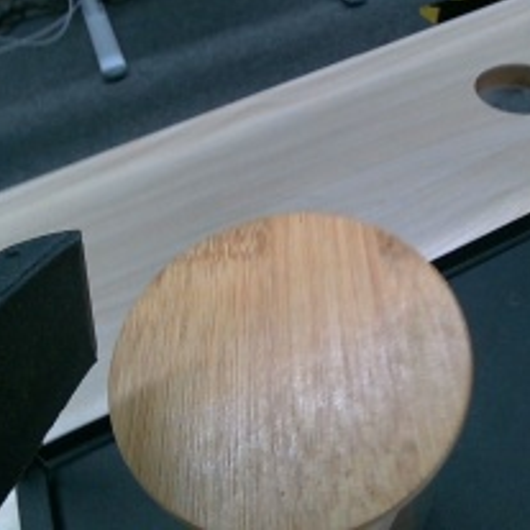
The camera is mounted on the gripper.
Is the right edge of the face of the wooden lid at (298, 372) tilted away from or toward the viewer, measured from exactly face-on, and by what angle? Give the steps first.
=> Normal (right, down, forward): [-0.16, -0.60, -0.78]
Result: toward the viewer by 7°
